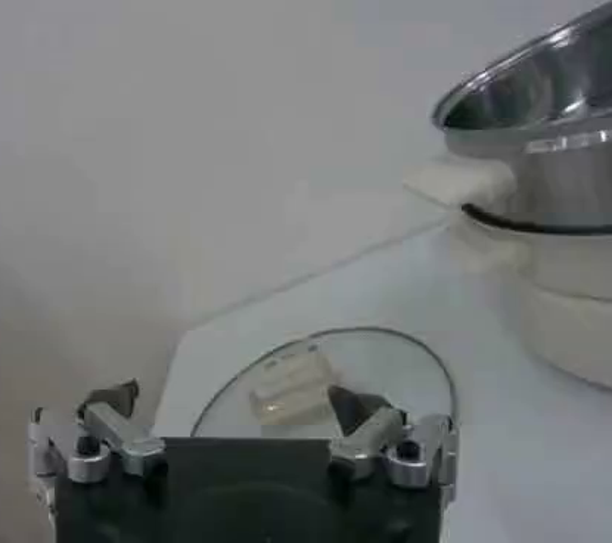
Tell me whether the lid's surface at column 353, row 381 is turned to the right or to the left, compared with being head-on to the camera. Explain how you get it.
Normal (right, down, forward): x=-0.38, y=-0.83, z=-0.42
Result: left
